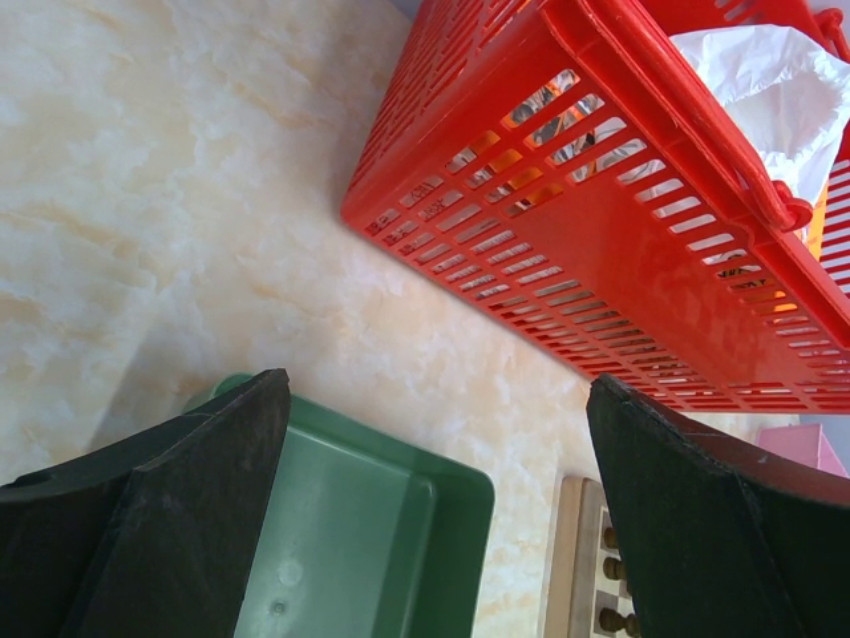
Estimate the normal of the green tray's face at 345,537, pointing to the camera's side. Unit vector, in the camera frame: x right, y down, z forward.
x=0.61, y=-0.23, z=-0.76
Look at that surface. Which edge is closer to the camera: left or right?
left
